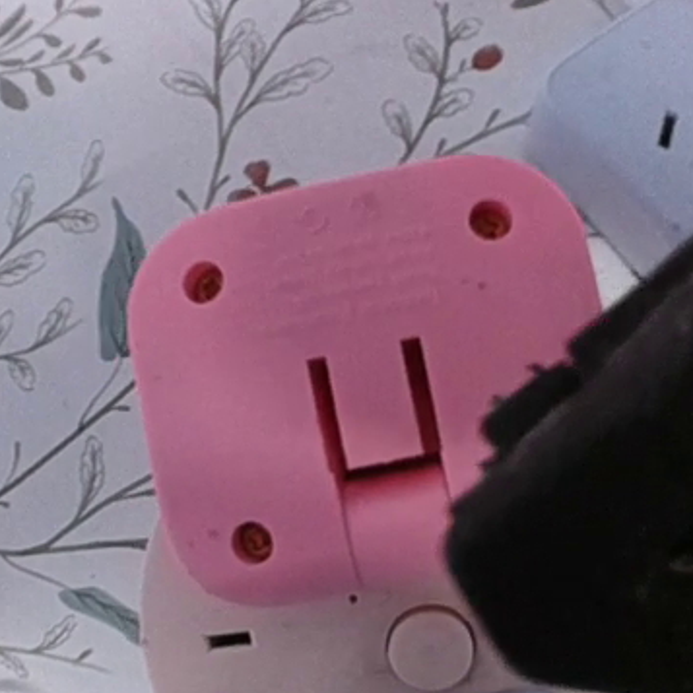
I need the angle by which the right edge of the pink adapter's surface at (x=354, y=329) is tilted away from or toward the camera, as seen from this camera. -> 4 deg toward the camera
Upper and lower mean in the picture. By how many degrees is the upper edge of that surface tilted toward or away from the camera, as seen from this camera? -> 7 deg away from the camera
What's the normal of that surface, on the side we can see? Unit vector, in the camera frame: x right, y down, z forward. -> (-0.08, -0.09, -0.99)
